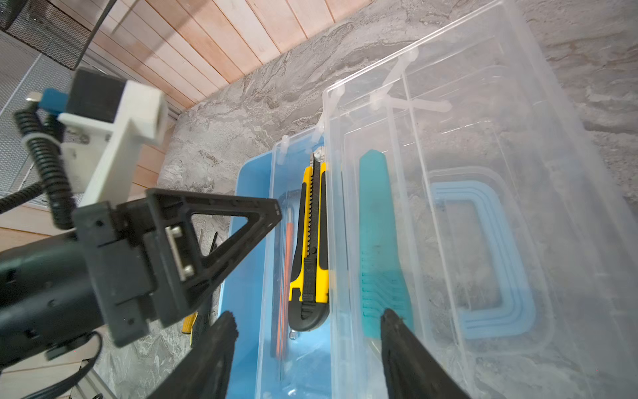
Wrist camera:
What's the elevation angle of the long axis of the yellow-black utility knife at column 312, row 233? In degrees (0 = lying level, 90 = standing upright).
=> 2 degrees
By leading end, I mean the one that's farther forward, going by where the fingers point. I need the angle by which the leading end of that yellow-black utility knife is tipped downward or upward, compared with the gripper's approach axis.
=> 39 degrees upward
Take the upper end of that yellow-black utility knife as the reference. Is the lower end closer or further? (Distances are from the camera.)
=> Closer
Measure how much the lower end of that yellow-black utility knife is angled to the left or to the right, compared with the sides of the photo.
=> 2 degrees to the left
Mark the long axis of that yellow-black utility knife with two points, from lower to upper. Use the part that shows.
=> column 308, row 331 and column 315, row 146
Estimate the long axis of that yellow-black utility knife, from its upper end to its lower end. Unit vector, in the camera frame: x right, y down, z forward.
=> [-0.03, 0.91, -0.41]
